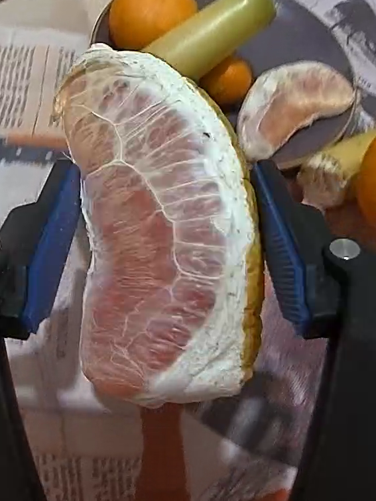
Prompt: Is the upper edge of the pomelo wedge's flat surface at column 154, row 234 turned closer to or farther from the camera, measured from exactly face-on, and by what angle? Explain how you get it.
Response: Normal (right, down, forward): (-0.31, -0.05, -0.95)
Result: 5 deg farther from the camera

